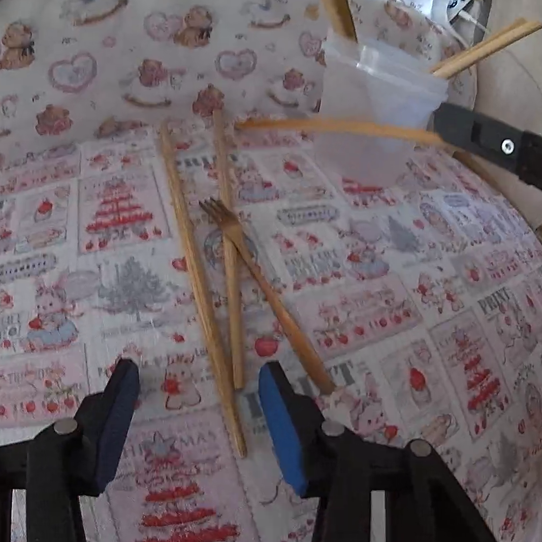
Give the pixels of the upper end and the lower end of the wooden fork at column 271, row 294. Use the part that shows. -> column 208, row 196 and column 329, row 395
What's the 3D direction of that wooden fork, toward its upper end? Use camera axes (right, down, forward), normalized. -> [-0.51, -0.78, 0.36]
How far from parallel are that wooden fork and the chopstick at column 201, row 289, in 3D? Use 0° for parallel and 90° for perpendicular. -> 14°.
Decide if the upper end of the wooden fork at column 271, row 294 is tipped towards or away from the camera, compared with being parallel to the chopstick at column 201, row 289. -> Towards.
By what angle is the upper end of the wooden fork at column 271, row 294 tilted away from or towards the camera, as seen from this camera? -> Away by 20°.
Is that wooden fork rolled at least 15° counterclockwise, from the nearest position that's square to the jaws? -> Yes.
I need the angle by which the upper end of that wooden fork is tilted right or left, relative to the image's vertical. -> Left by 31°.
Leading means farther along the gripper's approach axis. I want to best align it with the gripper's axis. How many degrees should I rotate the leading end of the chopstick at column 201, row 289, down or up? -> Turn it down by 41°.
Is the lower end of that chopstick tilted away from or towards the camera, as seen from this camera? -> Towards.
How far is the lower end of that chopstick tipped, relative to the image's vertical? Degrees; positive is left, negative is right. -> -14
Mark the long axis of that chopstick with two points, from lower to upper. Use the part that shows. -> column 241, row 457 and column 159, row 122
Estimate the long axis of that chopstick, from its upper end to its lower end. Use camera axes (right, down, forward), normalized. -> [0.32, 0.79, -0.52]
